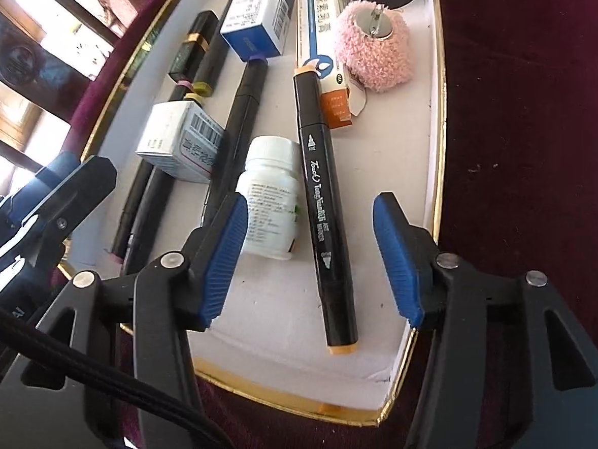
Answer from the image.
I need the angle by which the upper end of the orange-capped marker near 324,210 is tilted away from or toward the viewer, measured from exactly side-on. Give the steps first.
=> Ends: upper 303,68; lower 345,350
Axis, lower to upper (right, down, forward): [-0.12, -0.99, 0.12]
Result: Away by 11°
